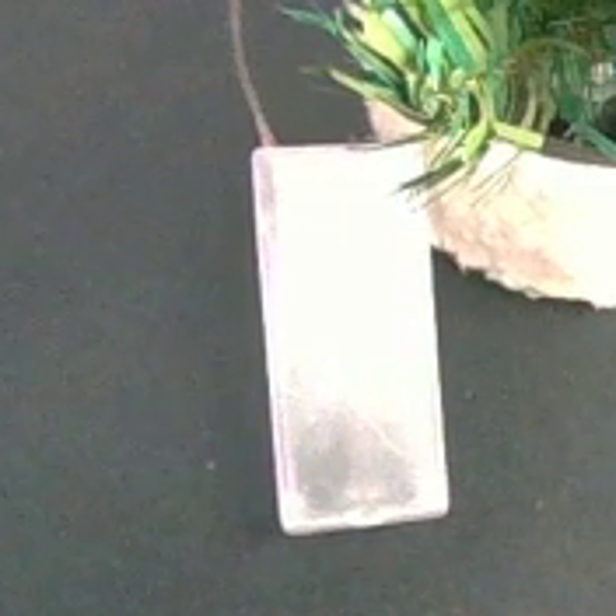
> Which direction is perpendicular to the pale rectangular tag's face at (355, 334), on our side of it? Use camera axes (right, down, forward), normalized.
[0.09, -0.14, -0.99]
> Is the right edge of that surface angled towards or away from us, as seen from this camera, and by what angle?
Away from us by 7 deg
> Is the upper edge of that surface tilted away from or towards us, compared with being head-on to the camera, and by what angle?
Away from us by 7 deg
